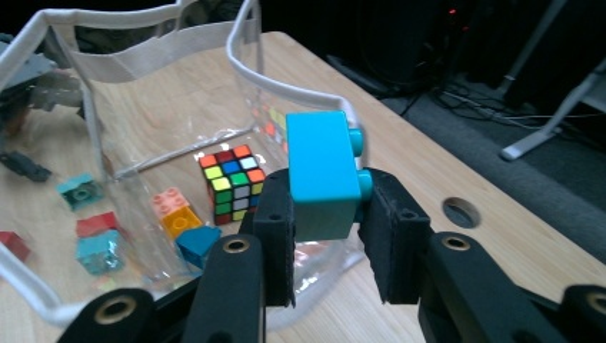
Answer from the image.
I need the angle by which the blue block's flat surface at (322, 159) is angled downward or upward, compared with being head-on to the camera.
31 degrees upward

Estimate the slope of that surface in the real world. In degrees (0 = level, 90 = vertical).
15 degrees

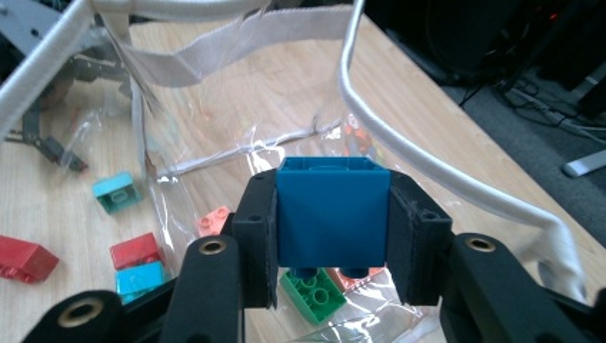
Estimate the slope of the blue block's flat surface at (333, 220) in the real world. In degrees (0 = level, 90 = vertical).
41 degrees

